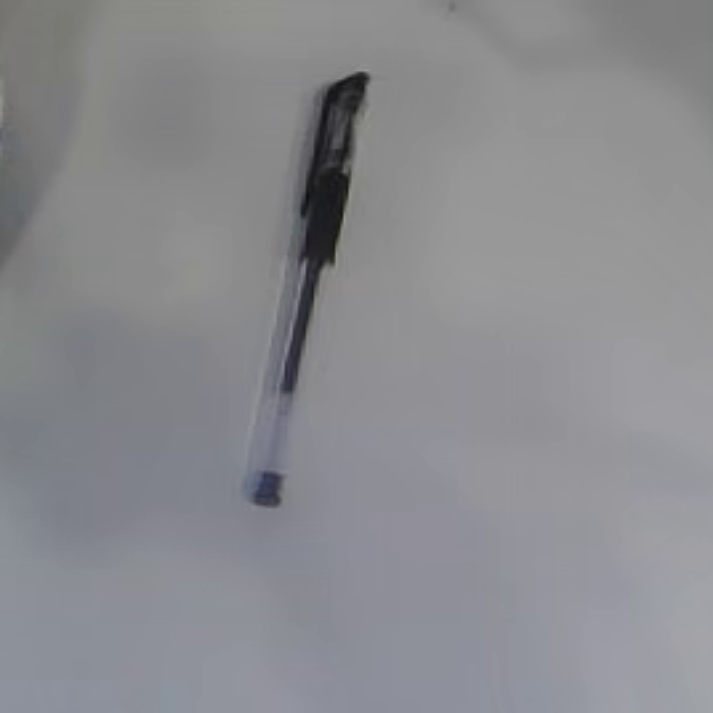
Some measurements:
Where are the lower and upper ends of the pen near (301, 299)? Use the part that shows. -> (253, 504) and (353, 74)
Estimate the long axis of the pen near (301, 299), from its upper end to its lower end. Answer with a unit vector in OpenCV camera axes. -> x=-0.17, y=0.90, z=-0.41
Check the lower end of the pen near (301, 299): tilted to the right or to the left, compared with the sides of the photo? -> left
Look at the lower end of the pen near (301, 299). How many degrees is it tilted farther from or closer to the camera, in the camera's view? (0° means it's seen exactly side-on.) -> 27 degrees closer
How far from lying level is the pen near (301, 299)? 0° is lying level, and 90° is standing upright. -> 3 degrees
